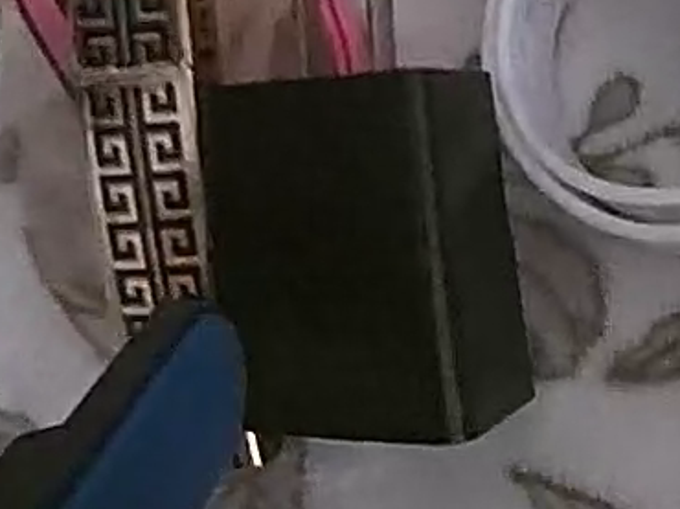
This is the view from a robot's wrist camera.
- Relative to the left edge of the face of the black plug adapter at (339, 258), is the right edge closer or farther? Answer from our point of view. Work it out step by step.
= Normal (right, down, forward): x=-0.48, y=0.07, z=-0.88
Result: closer
